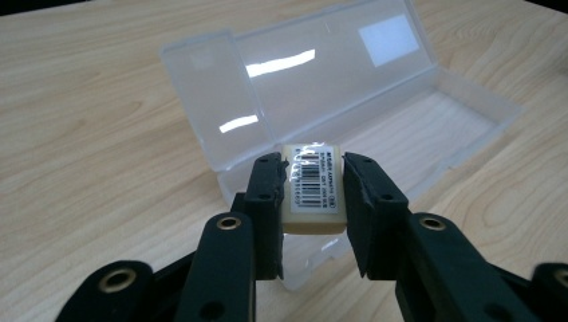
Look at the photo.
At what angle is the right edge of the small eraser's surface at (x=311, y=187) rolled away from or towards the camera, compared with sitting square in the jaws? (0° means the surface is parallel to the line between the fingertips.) Away by 1 degree.
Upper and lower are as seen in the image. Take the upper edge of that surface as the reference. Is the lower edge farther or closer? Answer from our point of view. Closer.
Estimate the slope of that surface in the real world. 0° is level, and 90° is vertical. 8 degrees.
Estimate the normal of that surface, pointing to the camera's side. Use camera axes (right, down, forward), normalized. x=0.01, y=-0.54, z=-0.84
